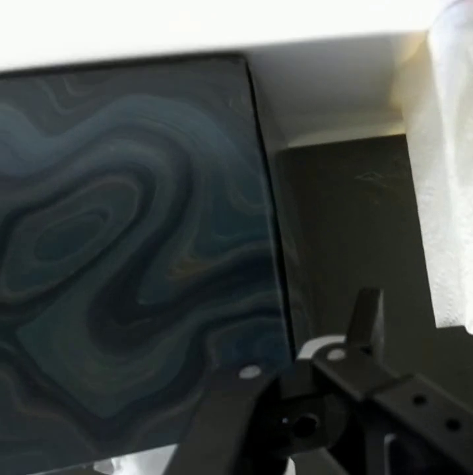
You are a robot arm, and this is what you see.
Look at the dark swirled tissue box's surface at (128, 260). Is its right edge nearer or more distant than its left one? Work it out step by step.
Normal (right, down, forward): x=-0.25, y=-0.14, z=-0.96
Result: nearer
